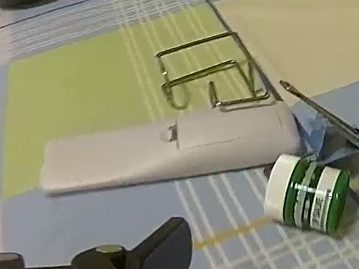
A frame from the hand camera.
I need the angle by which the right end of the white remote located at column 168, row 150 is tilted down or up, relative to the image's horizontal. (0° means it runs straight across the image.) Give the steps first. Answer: Ends: right column 299, row 127; left column 37, row 172
Result: 10° up
